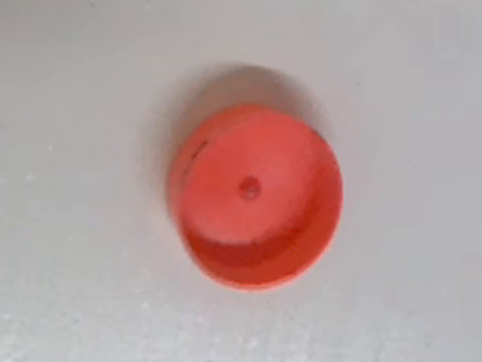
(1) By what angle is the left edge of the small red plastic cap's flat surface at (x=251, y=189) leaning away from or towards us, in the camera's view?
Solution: 18° towards us.
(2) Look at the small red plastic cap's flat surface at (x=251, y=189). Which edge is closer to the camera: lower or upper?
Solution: The upper edge.
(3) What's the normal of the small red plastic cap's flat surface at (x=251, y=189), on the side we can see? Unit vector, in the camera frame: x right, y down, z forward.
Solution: [0.29, 0.26, -0.92]
